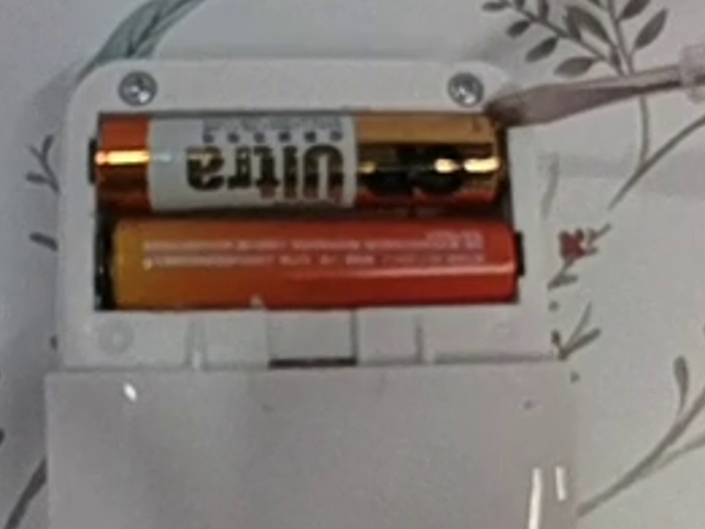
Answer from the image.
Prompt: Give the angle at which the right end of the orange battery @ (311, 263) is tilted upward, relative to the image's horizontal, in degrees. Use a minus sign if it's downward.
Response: 1

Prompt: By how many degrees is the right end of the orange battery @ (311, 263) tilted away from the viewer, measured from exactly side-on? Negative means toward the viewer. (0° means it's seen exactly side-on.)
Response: 6

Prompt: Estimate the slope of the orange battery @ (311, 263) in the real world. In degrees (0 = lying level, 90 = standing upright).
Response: 1°

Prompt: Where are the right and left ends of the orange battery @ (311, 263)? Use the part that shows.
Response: (516, 260) and (106, 267)

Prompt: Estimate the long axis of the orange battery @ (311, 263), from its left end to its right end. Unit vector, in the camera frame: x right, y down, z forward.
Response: x=0.99, y=-0.02, z=0.15

